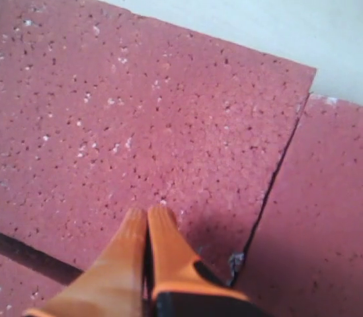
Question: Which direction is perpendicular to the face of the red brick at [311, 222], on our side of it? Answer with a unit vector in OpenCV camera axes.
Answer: x=-0.08, y=0.03, z=-1.00

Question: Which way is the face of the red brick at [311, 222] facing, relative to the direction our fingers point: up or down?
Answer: Up.

